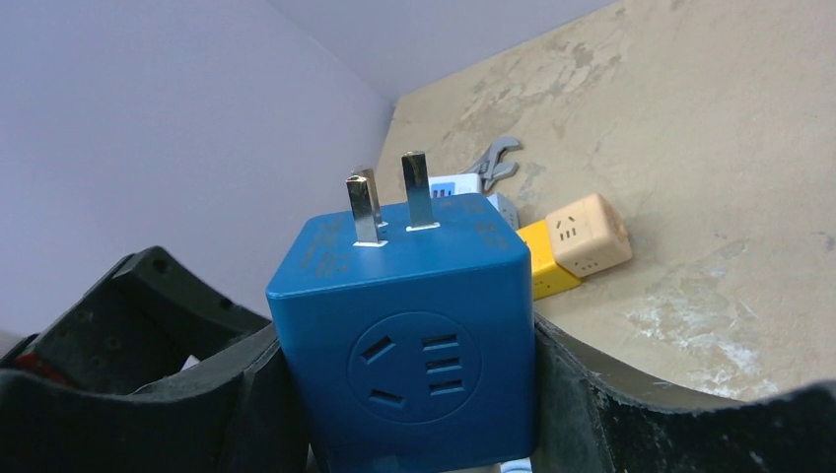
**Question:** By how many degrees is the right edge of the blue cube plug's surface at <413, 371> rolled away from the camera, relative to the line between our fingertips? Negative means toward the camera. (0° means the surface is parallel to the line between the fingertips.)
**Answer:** 4

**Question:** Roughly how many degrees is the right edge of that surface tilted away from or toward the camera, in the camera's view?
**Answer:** away from the camera by 4°

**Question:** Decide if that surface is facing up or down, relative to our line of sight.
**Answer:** down

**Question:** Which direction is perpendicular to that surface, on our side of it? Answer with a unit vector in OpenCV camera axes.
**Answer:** (0.06, 0.31, -0.95)

